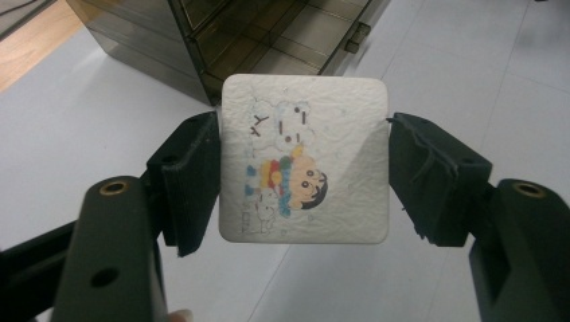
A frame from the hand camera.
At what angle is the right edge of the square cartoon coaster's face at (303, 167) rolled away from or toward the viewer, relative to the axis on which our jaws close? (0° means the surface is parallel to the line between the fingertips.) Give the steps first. Normal (right, down, forward): [0.02, -0.12, -0.99]
Line between the fingertips: [1.00, 0.00, 0.00]
Result: Away by 1°.
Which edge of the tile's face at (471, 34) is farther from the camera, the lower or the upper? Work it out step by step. Normal (right, down, forward): [-0.03, -0.45, -0.89]
Result: Upper.
